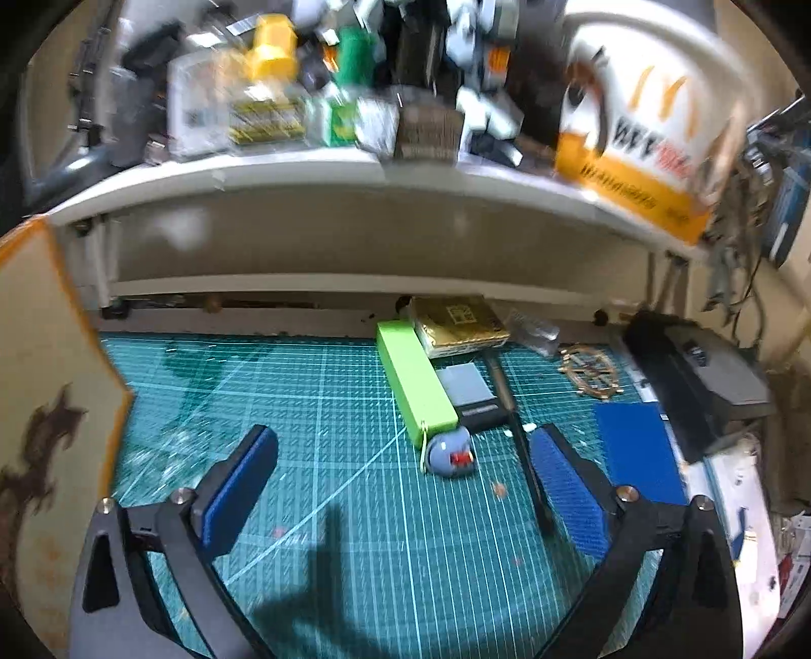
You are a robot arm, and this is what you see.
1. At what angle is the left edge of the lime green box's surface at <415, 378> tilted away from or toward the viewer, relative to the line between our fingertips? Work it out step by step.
Normal (right, down, forward): [0.06, -0.76, -0.65]
Line between the fingertips: [1.00, 0.01, 0.02]
Result: 3° toward
